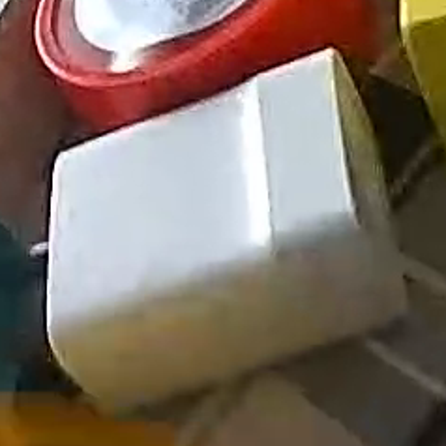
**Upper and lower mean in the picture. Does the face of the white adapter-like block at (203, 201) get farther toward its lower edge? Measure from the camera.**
No

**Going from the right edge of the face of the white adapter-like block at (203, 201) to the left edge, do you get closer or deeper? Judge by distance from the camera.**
Deeper

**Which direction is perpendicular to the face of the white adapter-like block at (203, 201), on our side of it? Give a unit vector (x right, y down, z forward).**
(-0.46, -0.55, -0.70)

